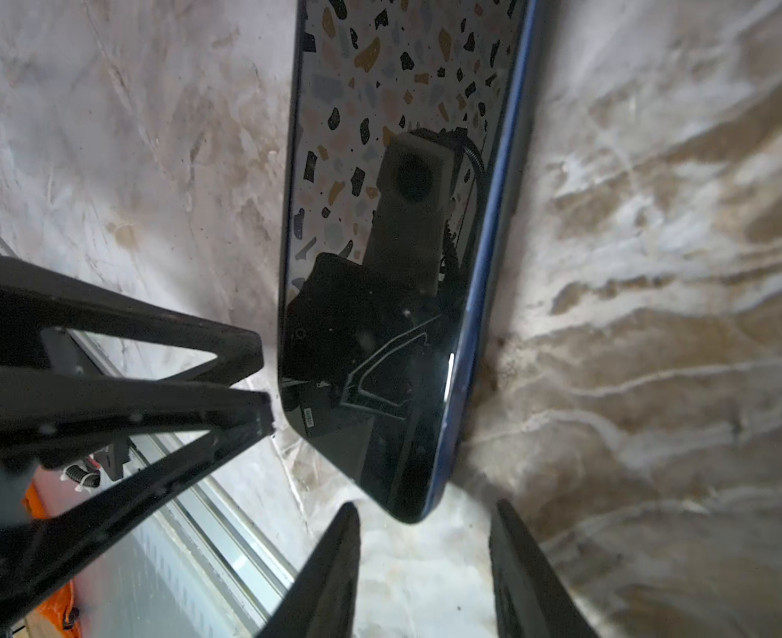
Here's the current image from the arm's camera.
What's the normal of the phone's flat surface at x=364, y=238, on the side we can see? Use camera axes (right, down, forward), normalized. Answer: [-0.61, 0.13, -0.78]
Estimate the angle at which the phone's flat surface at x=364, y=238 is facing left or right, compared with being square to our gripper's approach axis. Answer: Left by 34 degrees
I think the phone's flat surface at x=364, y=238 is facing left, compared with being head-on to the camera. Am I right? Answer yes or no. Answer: Yes
